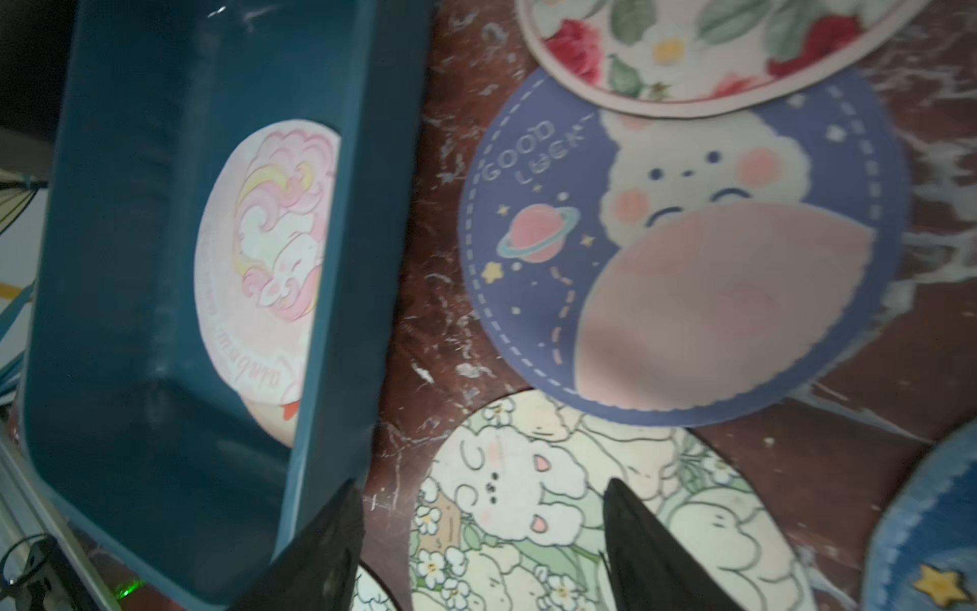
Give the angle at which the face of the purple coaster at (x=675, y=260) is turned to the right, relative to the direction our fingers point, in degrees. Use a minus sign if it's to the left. -24
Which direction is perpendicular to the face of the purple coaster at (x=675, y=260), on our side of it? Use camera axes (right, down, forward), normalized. (-0.34, -0.05, -0.94)
